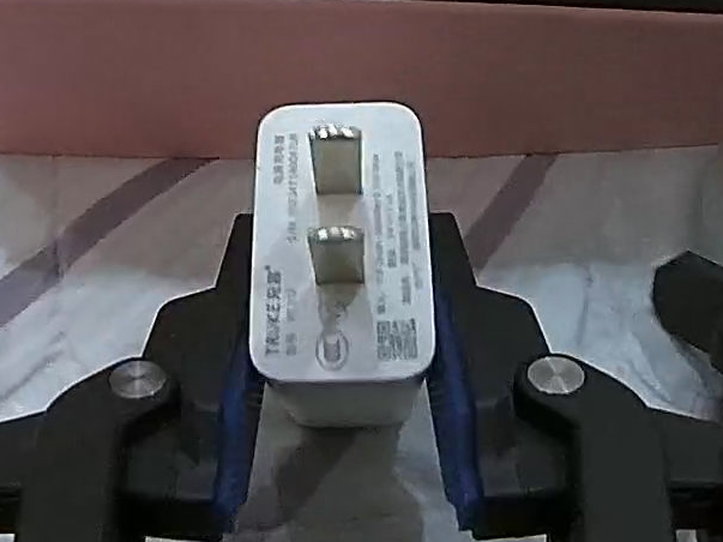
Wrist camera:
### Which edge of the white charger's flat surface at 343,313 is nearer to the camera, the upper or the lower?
The lower edge.

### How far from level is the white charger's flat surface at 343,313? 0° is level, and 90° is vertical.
17°.

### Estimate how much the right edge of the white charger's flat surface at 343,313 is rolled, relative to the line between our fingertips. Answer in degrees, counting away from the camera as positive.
-4

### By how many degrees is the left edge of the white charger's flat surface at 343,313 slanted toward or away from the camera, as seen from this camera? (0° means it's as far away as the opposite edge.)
Away from the camera by 3°.

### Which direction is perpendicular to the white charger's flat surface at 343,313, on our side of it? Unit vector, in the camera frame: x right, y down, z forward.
[-0.03, -0.31, -0.95]

